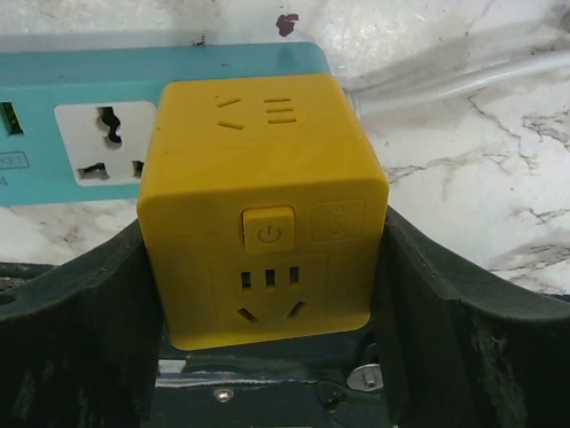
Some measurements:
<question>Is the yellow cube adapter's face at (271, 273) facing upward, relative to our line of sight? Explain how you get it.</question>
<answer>Normal (right, down, forward): (0.15, 0.61, -0.78)
Result: nope</answer>
